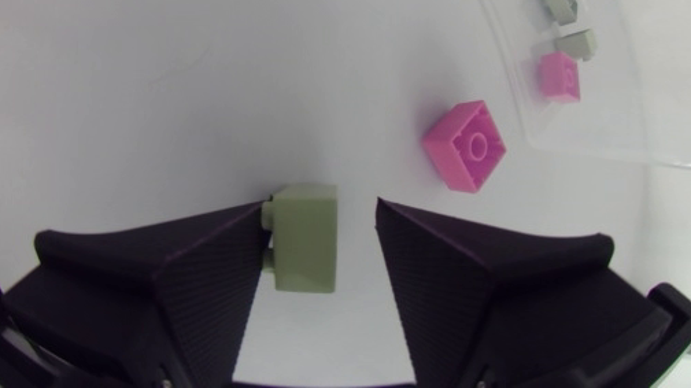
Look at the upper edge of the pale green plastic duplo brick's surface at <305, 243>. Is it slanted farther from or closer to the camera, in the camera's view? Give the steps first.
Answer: Normal (right, down, forward): (0.13, 0.20, -0.97)
Result: closer
